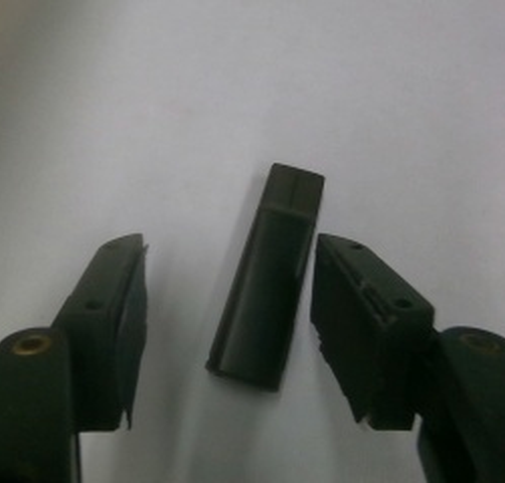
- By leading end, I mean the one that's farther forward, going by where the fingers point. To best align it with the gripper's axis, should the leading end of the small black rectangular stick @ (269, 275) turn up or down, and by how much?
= Turn it 52 degrees down.
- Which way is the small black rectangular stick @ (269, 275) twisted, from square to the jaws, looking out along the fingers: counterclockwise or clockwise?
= Clockwise.
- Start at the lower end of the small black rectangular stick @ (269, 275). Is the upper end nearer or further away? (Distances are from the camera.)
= Further away.
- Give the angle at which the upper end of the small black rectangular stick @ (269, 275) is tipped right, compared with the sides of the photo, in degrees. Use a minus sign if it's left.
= 15
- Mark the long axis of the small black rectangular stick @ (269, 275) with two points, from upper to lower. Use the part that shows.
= (298, 168) and (240, 382)
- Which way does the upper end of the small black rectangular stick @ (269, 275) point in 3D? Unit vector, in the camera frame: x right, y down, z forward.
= x=0.26, y=-0.89, z=0.37
